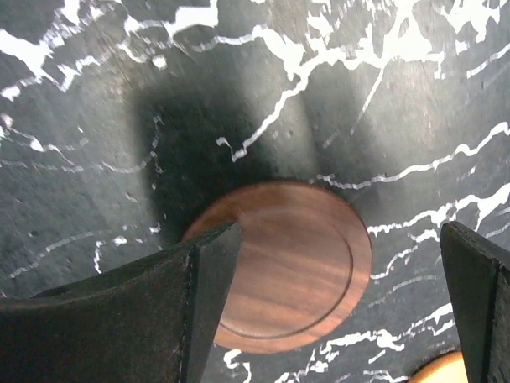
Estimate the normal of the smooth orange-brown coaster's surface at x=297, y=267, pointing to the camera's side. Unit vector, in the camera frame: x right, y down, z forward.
(0.06, 0.37, -0.93)

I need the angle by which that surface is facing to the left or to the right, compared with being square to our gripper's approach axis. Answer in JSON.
{"direction": "right", "degrees": 19}

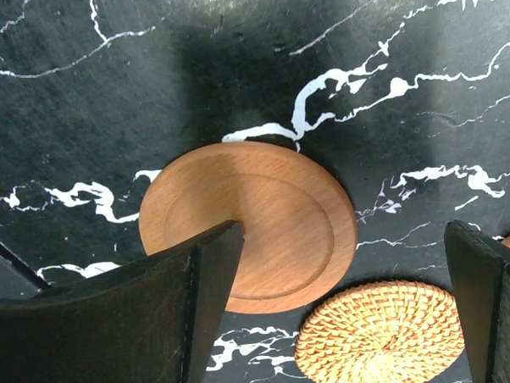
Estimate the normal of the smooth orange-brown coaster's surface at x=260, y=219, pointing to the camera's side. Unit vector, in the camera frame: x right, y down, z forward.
(-0.14, 0.54, -0.83)

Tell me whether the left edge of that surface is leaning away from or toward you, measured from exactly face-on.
Away.

